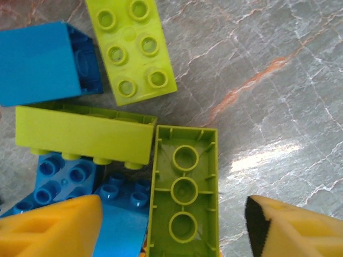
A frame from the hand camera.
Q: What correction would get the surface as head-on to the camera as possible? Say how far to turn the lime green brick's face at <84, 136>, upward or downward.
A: turn it up by 16°
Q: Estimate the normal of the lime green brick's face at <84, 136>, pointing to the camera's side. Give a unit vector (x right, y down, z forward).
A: [-0.03, 0.23, -0.97]
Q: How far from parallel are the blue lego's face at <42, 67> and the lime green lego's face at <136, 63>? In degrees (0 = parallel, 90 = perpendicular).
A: 2°
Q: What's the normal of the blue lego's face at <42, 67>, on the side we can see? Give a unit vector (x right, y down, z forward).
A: [0.00, 0.21, -0.98]
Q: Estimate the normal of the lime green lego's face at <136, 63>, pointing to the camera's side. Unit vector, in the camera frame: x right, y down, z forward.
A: [-0.01, 0.18, -0.98]
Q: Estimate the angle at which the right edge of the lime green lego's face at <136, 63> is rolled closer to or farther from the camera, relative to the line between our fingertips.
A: 0°
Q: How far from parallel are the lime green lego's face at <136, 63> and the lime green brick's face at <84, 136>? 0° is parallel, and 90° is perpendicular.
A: 3°
